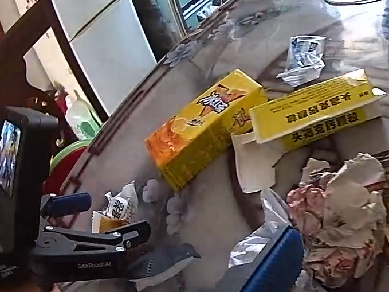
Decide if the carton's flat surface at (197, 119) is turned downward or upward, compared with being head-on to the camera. Up.
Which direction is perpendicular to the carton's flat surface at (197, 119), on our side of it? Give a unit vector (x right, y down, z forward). x=-0.48, y=-0.65, z=-0.59
